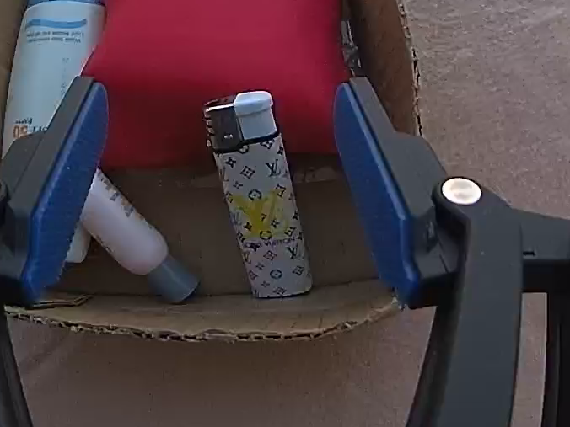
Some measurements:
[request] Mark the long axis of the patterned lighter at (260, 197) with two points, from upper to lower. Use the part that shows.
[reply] (235, 94) and (285, 299)
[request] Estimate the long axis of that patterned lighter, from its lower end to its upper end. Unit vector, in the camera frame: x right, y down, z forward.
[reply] (-0.19, -0.85, -0.49)
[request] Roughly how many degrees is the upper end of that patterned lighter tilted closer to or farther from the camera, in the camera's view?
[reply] 29 degrees closer to the camera
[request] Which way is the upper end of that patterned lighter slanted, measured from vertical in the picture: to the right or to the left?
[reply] to the left
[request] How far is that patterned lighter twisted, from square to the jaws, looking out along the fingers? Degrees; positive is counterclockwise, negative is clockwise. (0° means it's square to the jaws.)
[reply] 14
